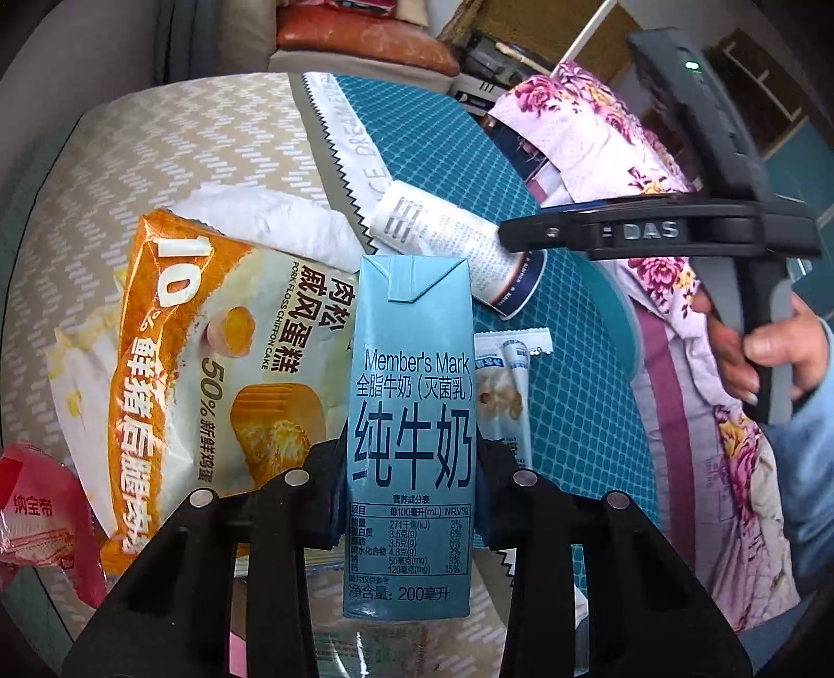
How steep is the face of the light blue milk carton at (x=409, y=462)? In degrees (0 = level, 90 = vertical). 20 degrees
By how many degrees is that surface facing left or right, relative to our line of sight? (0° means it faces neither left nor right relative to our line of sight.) right by 3 degrees
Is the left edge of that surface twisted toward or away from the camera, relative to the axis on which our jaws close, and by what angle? toward the camera by 2 degrees
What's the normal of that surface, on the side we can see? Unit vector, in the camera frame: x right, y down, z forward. (0.07, -0.31, -0.95)
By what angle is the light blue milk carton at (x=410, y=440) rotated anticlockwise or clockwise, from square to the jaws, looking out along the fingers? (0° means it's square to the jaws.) clockwise by 1 degree
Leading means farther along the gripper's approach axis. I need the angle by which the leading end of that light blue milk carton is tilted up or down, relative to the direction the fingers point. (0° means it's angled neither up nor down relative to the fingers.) up by 56 degrees
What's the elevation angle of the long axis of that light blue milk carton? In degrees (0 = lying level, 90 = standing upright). 6 degrees
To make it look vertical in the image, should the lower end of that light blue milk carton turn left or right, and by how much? turn it right by 1 degree
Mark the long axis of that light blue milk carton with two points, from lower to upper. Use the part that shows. (x=406, y=621) and (x=413, y=255)
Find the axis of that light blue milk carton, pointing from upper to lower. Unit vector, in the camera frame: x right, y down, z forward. (-0.01, 0.95, -0.32)
